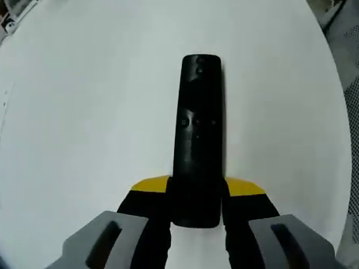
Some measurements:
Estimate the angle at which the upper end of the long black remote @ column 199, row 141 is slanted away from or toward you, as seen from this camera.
10° away from me
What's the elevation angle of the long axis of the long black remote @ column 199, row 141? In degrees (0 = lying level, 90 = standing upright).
0°
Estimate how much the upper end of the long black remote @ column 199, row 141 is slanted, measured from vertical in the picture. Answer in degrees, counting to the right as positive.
3
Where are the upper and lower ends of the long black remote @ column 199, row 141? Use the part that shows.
column 203, row 54 and column 194, row 227
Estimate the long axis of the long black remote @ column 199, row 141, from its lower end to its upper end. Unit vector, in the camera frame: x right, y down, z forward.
x=0.09, y=-0.98, z=0.16
